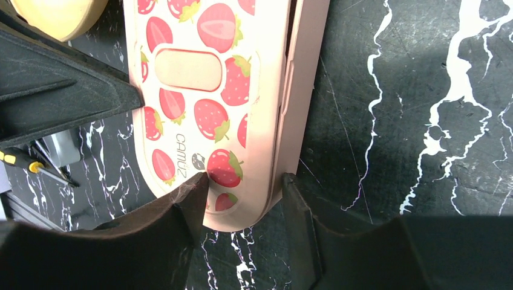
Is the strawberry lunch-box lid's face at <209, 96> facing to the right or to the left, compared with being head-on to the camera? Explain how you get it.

Normal (right, down, forward): x=-0.47, y=0.27, z=-0.84
Result: Left.

